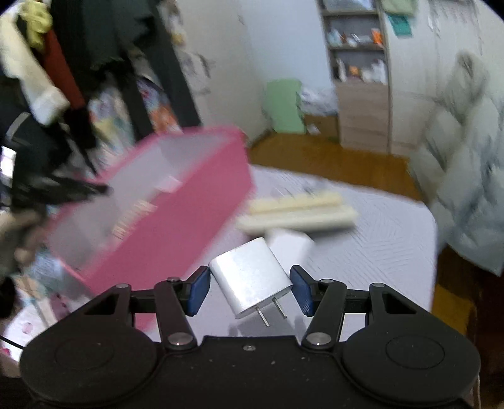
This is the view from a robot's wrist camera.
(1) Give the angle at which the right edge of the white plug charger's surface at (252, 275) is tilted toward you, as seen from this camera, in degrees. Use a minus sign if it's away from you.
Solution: -2
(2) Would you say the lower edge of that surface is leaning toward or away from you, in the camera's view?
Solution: toward me
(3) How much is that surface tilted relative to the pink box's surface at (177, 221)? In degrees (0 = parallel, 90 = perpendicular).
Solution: 72 deg
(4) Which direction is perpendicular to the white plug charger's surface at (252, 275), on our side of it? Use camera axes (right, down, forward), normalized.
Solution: [0.02, -0.65, -0.76]
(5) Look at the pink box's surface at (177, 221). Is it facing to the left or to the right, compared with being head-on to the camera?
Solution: to the right
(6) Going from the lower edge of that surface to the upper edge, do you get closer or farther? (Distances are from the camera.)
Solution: closer
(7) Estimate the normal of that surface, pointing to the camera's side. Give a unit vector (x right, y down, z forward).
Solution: [0.87, 0.12, -0.48]
